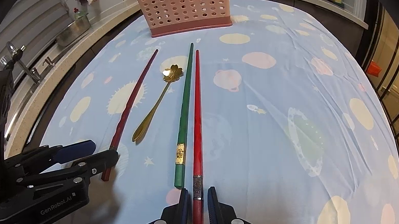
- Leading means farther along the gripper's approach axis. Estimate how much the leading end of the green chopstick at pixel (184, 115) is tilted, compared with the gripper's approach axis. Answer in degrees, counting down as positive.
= -50
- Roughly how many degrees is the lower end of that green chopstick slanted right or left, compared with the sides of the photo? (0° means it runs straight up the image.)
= 6 deg left.
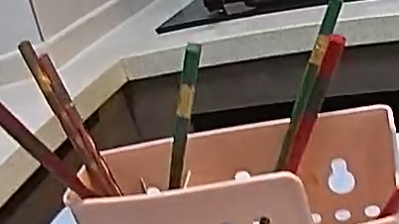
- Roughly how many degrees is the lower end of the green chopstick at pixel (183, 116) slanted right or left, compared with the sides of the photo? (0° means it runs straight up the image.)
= 8 deg left.
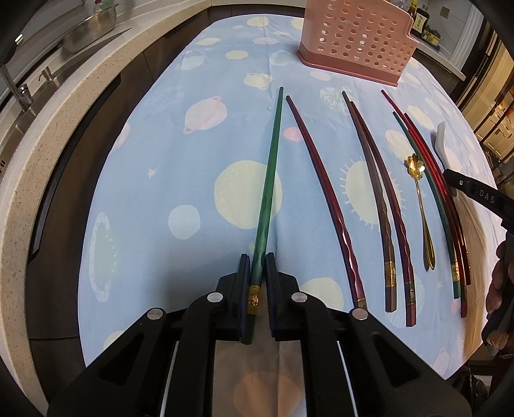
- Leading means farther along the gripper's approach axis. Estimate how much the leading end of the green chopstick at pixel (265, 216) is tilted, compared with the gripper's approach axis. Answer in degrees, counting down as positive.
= -52
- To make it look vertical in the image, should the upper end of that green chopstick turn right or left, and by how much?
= Turn it 8 deg left.
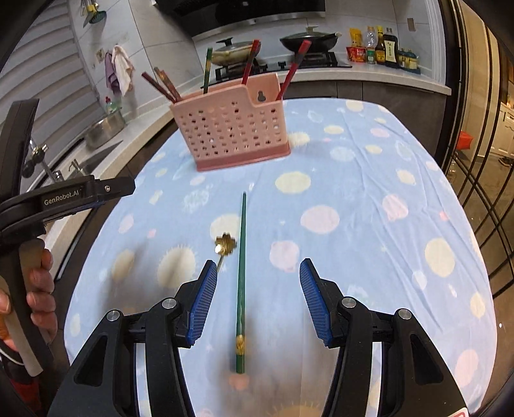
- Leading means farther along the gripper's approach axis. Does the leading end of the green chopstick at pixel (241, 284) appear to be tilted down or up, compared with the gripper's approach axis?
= Up.
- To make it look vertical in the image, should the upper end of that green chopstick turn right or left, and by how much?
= Turn it 1 deg left.
